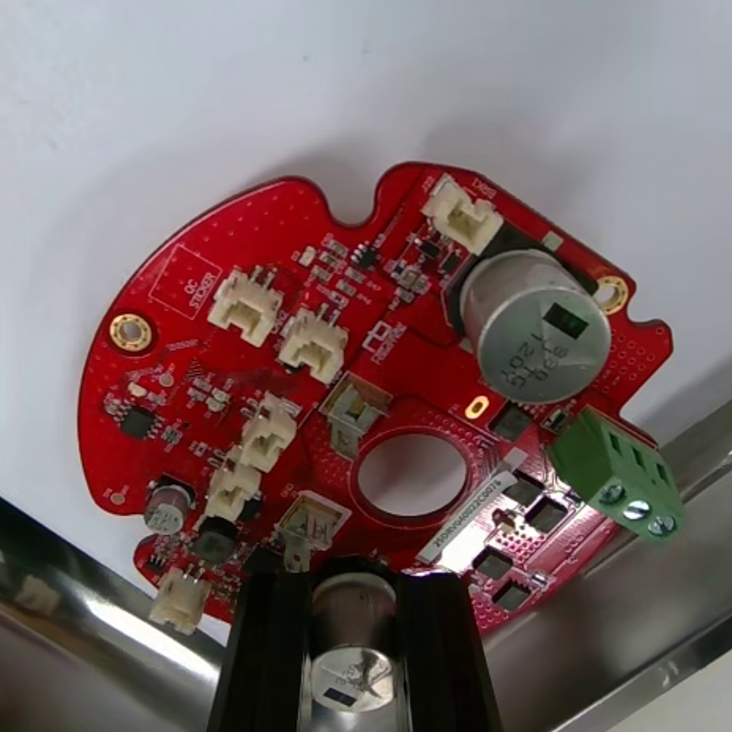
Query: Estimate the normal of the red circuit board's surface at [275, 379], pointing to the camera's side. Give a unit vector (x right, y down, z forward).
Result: (0.07, 0.50, -0.86)
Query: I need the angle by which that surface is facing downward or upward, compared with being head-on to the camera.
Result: downward by 31°
